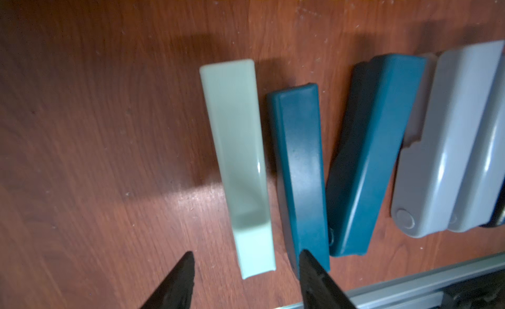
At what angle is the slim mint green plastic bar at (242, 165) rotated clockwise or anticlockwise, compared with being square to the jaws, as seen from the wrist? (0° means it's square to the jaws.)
anticlockwise by 8 degrees

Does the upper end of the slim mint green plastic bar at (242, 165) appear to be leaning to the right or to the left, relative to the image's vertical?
to the left

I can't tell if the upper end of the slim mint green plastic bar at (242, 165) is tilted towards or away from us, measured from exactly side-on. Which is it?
towards us

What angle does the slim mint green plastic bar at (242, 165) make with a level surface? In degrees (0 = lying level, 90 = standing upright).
1 degree

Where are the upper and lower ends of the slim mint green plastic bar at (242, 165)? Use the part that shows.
(226, 62) and (258, 275)

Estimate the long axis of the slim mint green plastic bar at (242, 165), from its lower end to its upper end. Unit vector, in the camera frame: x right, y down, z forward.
[-0.13, -0.94, -0.33]

